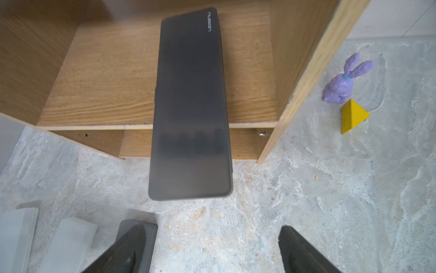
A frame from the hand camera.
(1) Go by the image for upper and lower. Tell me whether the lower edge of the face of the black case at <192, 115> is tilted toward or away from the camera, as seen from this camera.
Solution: Toward.
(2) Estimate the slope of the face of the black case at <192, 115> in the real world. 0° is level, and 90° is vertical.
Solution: 2°.
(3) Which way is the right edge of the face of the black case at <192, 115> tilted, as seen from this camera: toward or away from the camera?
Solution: Toward.
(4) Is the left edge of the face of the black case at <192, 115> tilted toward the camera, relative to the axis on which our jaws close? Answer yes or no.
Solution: No.
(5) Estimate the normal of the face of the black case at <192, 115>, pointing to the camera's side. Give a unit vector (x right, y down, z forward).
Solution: x=-0.16, y=-0.33, z=-0.93
